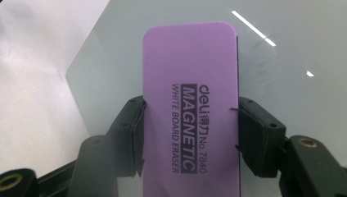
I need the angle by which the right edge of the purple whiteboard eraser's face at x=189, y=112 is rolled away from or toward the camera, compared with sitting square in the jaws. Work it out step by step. Normal (right, down, forward): x=-0.13, y=-0.10, z=-0.99
Line between the fingertips: x=1.00, y=0.01, z=0.01
Result: Toward by 8 degrees.
